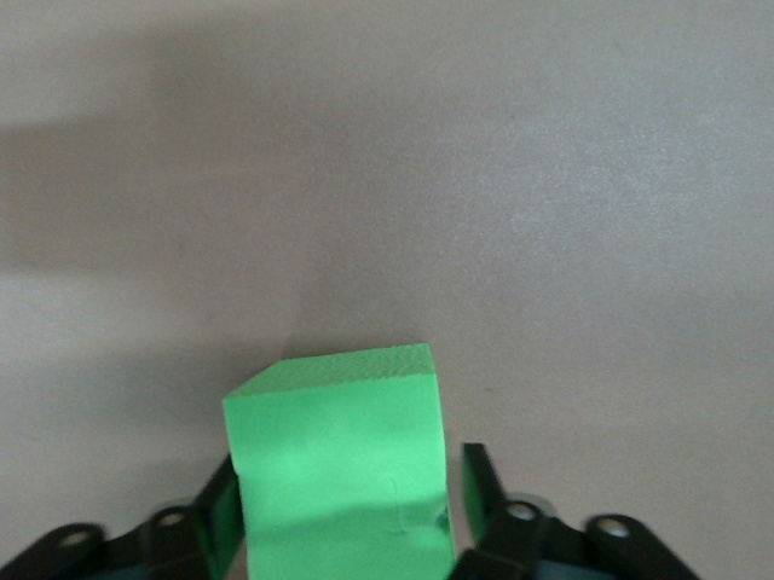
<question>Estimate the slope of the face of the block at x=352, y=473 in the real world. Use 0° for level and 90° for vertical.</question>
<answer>2 degrees</answer>
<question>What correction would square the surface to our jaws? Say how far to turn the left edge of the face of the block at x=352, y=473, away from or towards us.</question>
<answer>turn it towards us by 2 degrees</answer>
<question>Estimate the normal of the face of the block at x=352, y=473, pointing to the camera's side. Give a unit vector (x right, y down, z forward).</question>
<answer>(-0.04, 0.00, -1.00)</answer>
